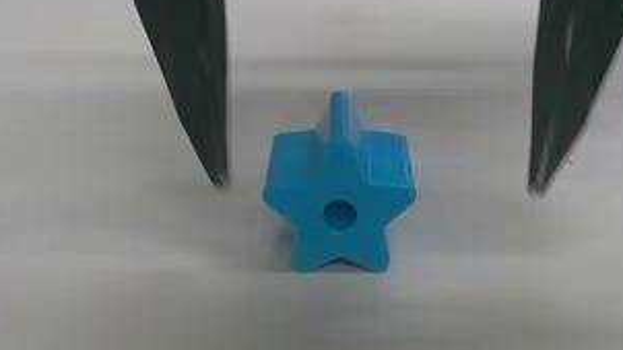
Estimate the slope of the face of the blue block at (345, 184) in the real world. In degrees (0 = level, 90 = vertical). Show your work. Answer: Normal (right, down, forward): x=-0.10, y=0.37, z=-0.92
Up: x=-0.04, y=-0.89, z=-0.45
Result: 85 deg.
